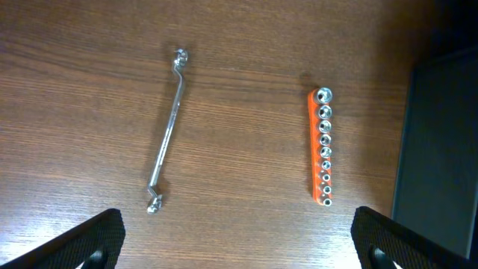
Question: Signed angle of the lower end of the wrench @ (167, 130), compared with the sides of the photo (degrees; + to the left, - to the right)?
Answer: 15

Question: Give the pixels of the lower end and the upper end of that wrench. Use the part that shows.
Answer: (146, 213) and (189, 51)

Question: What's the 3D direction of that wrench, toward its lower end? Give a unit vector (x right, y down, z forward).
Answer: x=-0.27, y=0.96, z=0.04

